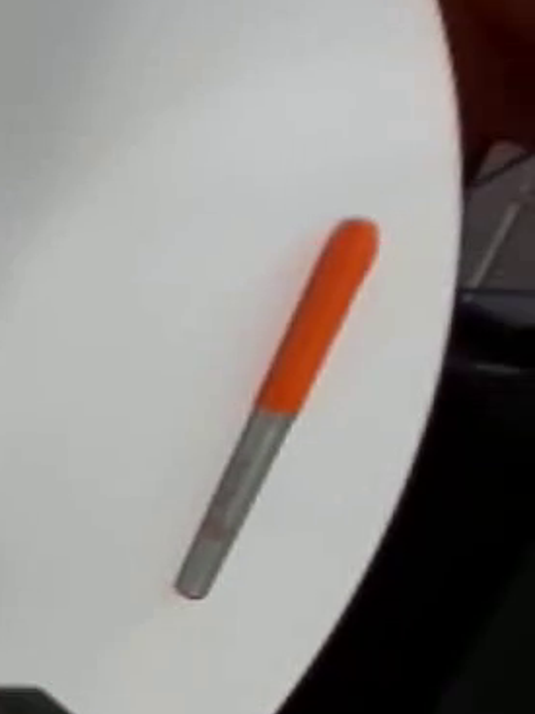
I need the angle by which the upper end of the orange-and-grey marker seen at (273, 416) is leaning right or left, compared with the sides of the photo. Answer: Right by 26°
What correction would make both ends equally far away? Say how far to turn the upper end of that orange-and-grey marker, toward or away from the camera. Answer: Turn it away from the camera by 18°
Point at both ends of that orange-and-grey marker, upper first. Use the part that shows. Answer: (367, 220) and (186, 597)
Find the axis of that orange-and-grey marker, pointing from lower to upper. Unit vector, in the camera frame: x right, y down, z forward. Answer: x=0.32, y=-0.91, z=-0.27
